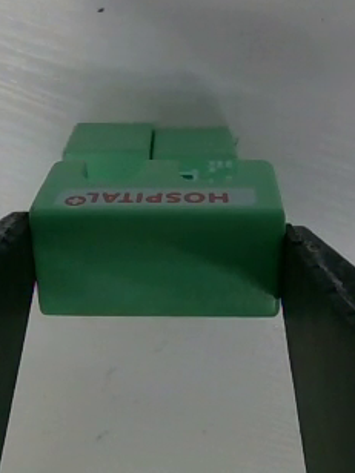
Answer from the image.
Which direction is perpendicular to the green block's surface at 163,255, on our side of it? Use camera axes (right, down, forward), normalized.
x=-0.01, y=0.47, z=-0.88
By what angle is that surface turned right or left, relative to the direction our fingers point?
0 degrees
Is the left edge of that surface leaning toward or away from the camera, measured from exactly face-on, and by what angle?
away from the camera by 2 degrees
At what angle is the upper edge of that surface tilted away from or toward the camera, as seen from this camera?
toward the camera by 30 degrees
